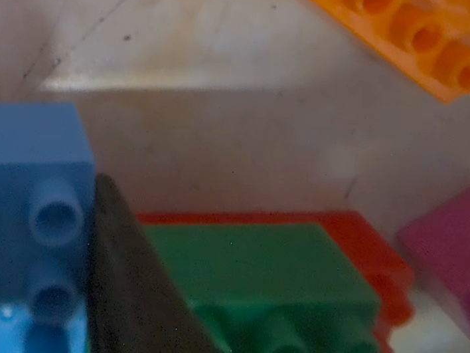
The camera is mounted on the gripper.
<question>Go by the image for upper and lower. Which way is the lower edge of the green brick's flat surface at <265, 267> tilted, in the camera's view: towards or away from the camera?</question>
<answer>Towards the camera</answer>
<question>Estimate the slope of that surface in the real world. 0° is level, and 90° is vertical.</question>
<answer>88°</answer>
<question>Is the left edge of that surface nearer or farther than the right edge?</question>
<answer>Nearer</answer>
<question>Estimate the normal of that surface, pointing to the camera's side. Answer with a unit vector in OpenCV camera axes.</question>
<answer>(0.23, -0.80, -0.56)</answer>
